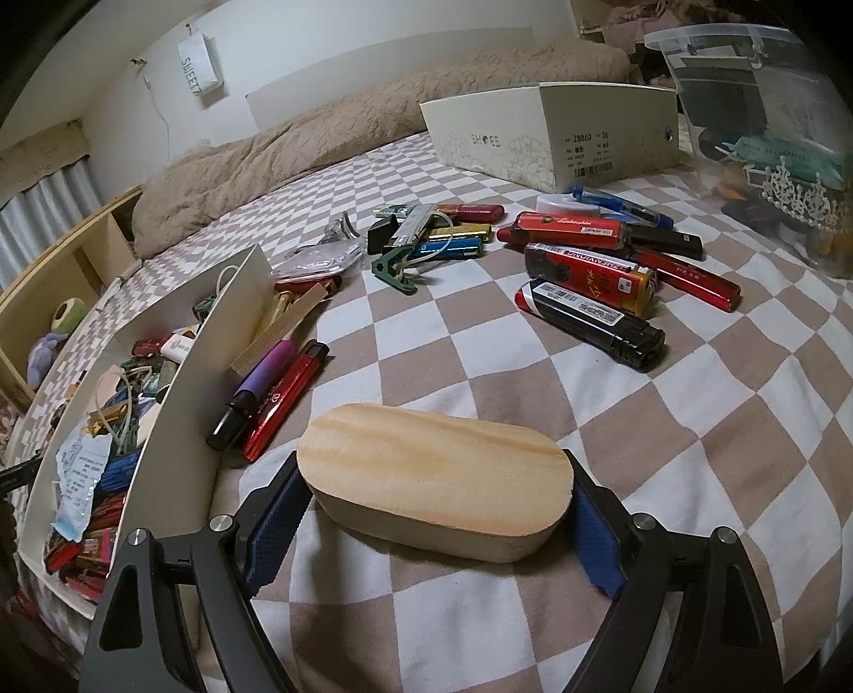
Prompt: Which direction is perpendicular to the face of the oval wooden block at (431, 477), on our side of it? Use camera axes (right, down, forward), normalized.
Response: x=-0.11, y=-0.75, z=-0.65

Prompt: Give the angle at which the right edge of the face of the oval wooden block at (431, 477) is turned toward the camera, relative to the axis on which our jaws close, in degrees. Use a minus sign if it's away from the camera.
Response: 6

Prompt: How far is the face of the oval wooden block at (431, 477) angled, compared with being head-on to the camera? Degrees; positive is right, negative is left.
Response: -6

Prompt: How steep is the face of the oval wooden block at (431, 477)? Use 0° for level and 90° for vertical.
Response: 11 deg.

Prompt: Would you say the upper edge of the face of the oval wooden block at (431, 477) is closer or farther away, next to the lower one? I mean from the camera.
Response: Farther away.

